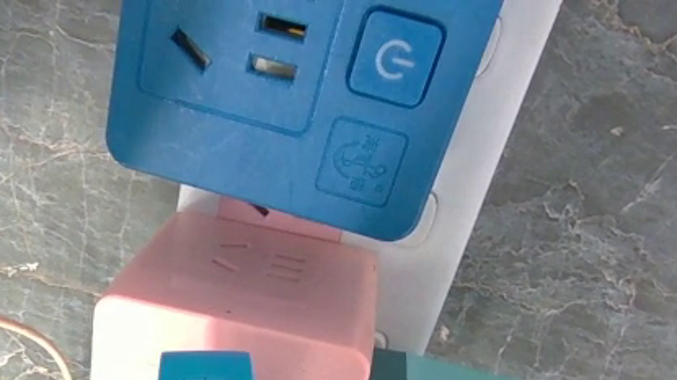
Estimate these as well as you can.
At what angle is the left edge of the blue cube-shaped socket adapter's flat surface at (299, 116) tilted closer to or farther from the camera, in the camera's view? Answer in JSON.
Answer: {"direction": "farther", "degrees": 6}
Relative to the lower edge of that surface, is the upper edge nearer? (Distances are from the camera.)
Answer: yes
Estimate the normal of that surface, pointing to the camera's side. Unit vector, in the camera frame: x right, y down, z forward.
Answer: [-0.05, 0.25, -0.97]
